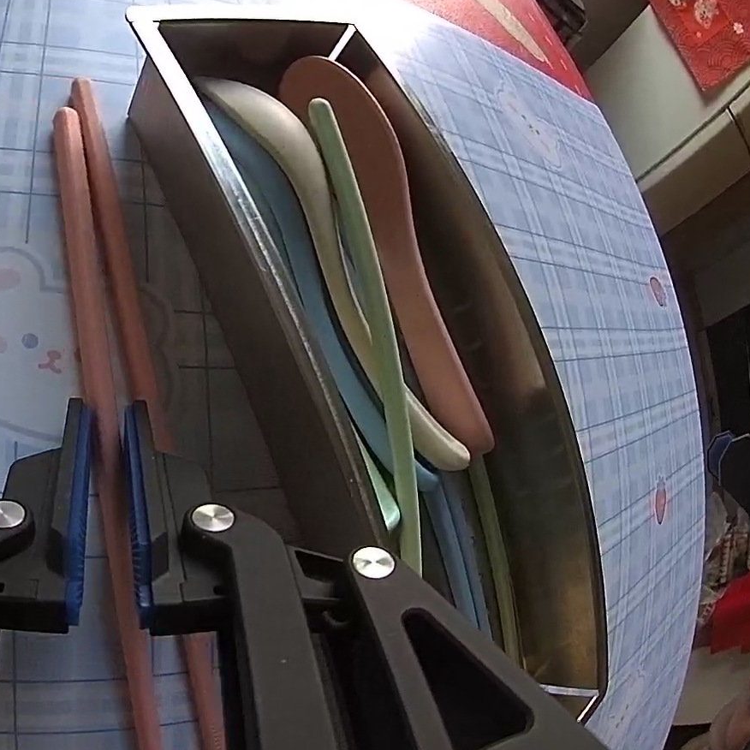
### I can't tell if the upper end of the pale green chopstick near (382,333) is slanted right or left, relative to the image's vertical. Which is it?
left

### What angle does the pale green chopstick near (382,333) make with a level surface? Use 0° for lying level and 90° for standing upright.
6 deg

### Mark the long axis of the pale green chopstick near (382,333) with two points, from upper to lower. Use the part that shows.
(315,99) and (411,574)

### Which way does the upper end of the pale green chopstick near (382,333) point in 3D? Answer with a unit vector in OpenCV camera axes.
(-0.20, -0.98, 0.00)

